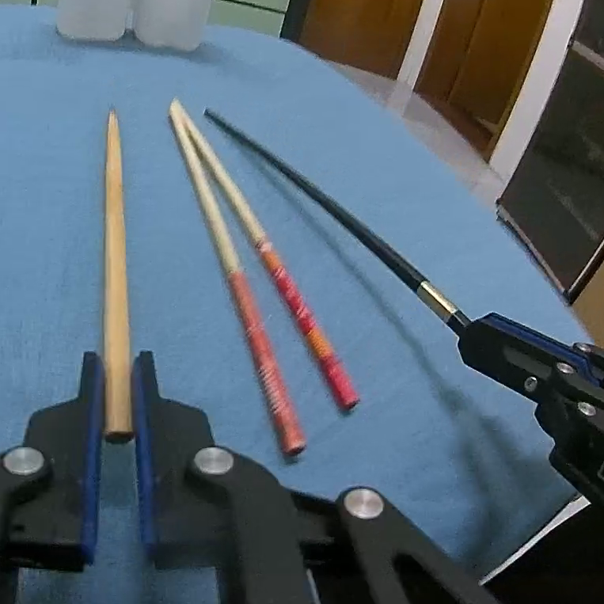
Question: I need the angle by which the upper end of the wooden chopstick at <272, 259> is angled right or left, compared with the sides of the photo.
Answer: 30 degrees left

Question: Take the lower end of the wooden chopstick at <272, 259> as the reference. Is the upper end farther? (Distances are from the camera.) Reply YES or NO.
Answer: YES

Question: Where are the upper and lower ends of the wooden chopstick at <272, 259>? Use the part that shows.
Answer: <182, 115> and <351, 409>

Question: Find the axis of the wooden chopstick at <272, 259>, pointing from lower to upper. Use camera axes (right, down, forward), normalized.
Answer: [-0.42, -0.73, 0.53]

